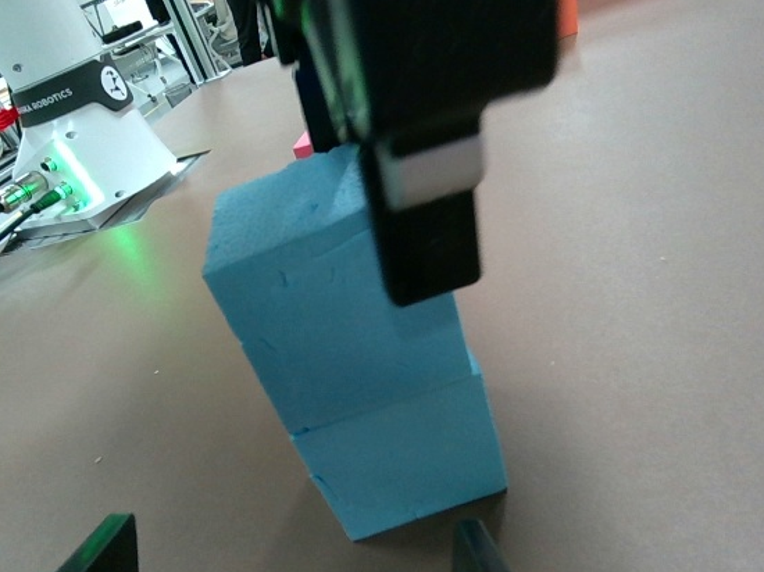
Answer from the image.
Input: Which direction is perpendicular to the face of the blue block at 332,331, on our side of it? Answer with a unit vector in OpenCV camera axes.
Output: (0.20, 0.53, -0.82)
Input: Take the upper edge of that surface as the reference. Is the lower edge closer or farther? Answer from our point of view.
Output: Farther
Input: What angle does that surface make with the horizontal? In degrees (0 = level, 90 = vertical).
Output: 88°
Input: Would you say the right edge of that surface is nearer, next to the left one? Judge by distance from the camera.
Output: No
